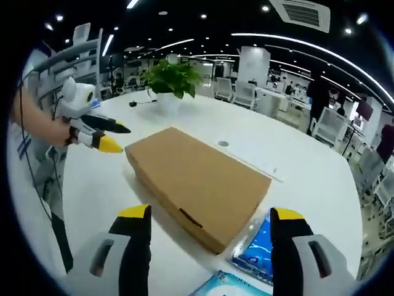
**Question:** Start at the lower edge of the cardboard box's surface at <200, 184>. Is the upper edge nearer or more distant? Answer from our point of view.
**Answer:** more distant

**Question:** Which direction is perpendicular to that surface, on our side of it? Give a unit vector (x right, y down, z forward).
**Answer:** [0.03, -0.83, -0.55]

